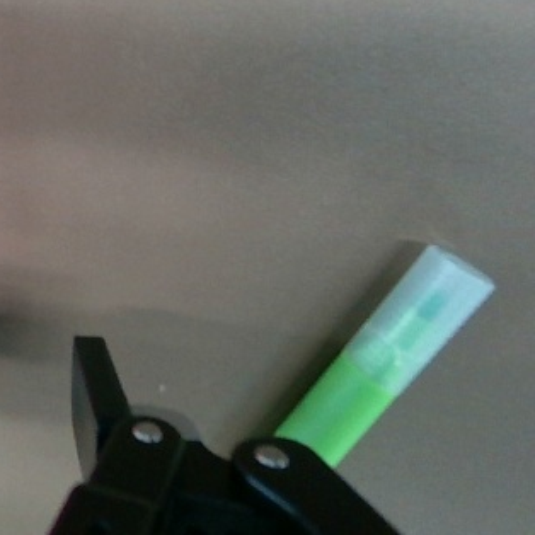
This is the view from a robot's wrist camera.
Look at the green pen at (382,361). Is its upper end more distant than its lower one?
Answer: no
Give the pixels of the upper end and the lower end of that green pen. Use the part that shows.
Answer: (468,264) and (298,456)
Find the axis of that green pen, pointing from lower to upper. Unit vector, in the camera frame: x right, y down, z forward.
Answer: x=0.58, y=-0.78, z=-0.23
